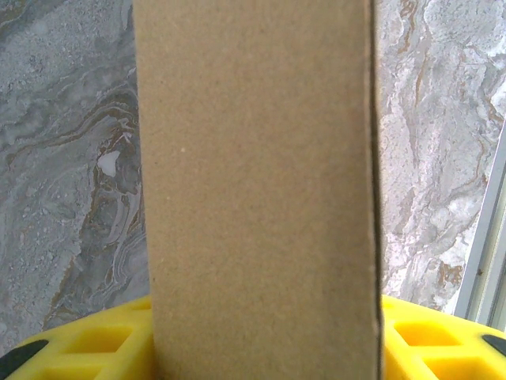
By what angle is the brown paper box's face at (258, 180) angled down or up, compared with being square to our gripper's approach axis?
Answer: 19° up
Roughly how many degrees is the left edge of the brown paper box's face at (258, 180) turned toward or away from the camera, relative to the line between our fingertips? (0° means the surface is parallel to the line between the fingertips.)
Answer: 9° away
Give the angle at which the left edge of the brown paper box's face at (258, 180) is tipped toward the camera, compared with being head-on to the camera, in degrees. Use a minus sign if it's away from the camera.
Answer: -10
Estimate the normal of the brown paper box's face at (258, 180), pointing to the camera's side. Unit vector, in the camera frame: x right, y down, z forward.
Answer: x=-0.18, y=0.12, z=-0.98
